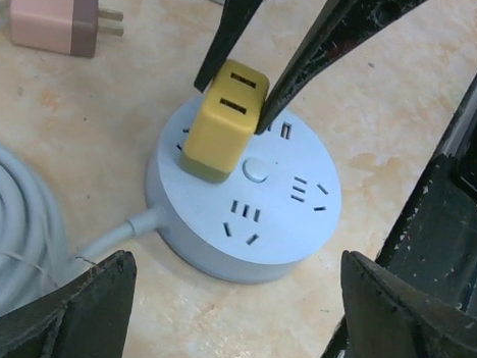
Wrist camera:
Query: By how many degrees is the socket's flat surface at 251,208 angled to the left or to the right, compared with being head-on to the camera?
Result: 25° to the right
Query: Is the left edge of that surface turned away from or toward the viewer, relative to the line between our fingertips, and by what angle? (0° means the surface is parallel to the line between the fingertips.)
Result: 21° toward the viewer
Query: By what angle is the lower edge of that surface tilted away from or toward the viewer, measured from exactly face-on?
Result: 25° toward the viewer
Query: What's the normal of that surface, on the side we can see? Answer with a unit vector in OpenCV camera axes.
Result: x=0.37, y=-0.44, z=-0.82
